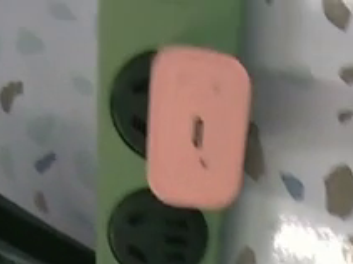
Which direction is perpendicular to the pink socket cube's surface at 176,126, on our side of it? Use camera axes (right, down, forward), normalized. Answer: (-0.06, 0.10, -0.99)
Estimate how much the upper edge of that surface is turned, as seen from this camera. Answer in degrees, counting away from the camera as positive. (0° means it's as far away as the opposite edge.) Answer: -5
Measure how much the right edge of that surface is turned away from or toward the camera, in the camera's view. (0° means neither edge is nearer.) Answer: 3° toward
